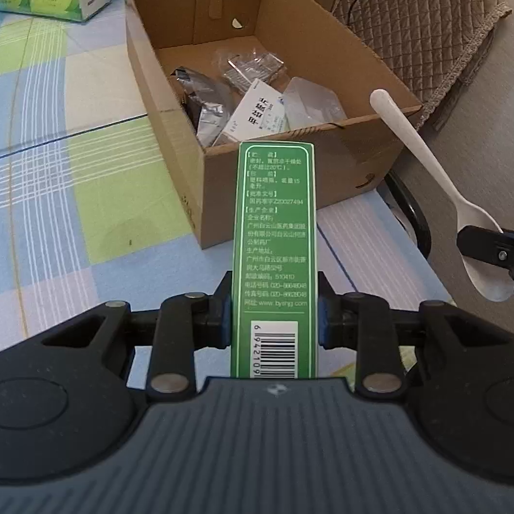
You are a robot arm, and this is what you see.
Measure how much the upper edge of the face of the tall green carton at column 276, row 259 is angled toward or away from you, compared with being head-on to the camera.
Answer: 12 degrees away
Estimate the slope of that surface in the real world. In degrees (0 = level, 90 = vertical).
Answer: 17 degrees
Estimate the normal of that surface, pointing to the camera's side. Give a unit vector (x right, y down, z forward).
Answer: x=-0.02, y=-0.21, z=-0.98
